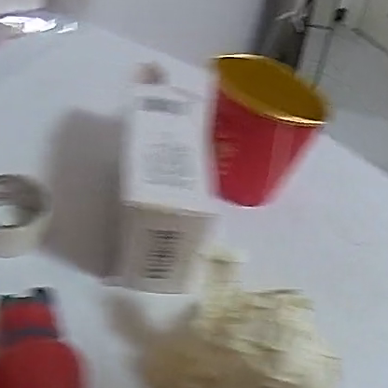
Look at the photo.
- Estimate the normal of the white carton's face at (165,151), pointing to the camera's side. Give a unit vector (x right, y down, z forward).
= [0.26, -0.73, -0.64]
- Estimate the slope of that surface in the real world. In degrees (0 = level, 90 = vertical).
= 1 deg
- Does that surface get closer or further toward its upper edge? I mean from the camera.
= further
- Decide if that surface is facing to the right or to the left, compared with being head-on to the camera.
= right
